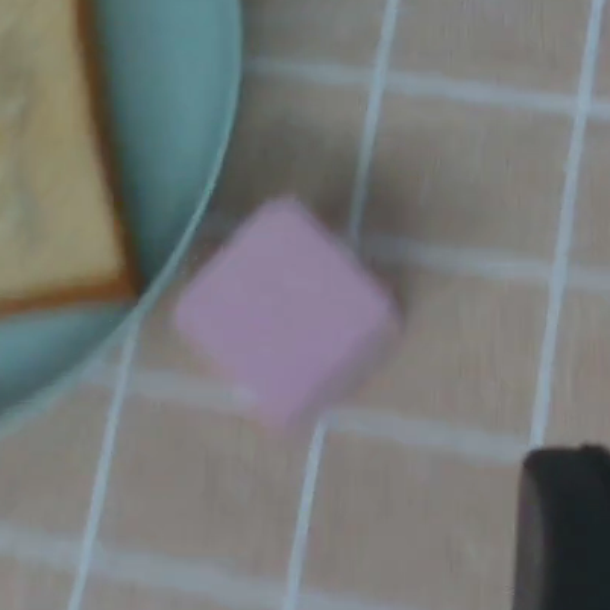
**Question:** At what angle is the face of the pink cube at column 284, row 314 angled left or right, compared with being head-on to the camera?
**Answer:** 8 degrees left

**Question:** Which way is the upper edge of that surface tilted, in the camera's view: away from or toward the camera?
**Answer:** away from the camera

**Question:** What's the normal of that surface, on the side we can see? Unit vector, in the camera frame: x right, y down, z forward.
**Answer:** x=-0.13, y=-0.19, z=-0.97

